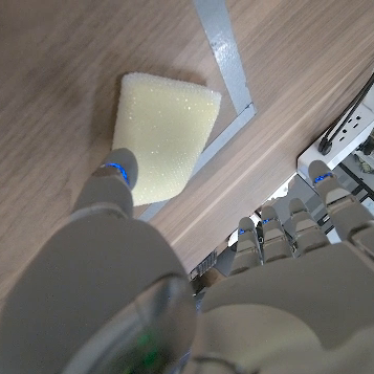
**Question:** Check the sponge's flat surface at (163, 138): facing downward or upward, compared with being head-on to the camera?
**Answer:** downward

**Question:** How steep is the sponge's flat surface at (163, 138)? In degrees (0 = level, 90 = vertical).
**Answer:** 5 deg

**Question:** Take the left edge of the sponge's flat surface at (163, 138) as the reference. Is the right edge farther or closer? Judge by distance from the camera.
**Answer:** farther

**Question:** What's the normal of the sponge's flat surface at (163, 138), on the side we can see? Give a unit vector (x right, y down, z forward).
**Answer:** x=0.46, y=0.69, z=-0.56

